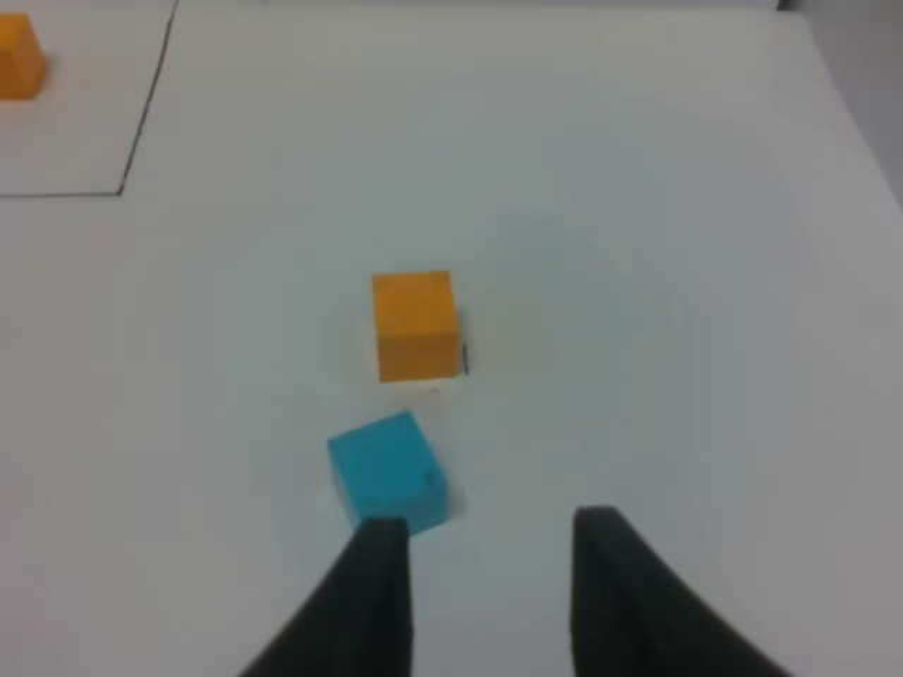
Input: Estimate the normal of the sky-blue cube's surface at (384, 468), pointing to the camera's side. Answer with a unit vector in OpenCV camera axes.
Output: x=0.10, y=-0.60, z=-0.79
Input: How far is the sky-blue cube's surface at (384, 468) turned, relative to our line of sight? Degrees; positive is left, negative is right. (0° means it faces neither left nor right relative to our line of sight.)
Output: -2
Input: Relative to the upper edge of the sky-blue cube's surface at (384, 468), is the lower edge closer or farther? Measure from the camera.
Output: closer
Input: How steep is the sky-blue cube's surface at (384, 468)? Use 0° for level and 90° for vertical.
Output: 4 degrees
